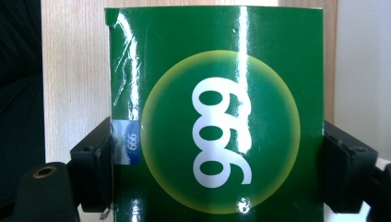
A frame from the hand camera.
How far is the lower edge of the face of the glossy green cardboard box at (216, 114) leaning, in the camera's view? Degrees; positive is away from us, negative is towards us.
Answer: 4
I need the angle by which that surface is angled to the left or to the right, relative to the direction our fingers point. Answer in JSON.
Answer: {"direction": "right", "degrees": 1}
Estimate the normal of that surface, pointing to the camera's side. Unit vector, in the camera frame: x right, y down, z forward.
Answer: (0.03, 0.06, -1.00)
